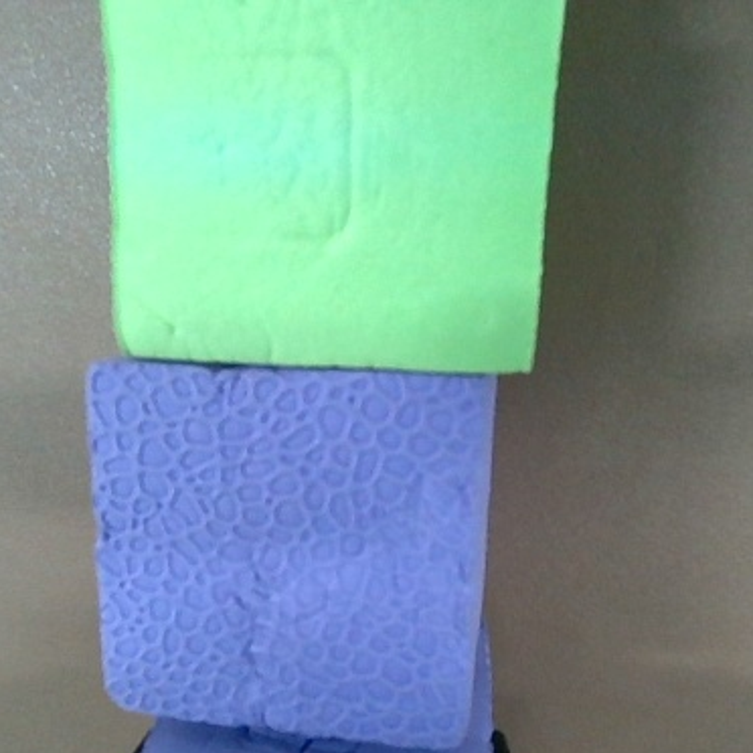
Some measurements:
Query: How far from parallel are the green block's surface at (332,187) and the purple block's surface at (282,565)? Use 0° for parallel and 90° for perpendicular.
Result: 1°
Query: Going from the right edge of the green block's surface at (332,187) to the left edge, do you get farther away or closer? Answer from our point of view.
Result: farther away
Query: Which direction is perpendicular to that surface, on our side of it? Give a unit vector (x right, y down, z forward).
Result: (-0.14, 0.13, -0.98)
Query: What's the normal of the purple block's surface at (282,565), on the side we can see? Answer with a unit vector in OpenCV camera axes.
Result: (-0.13, 0.12, -0.99)
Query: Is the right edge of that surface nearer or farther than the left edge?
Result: nearer
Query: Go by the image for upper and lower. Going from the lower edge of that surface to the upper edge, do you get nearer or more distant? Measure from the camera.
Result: nearer
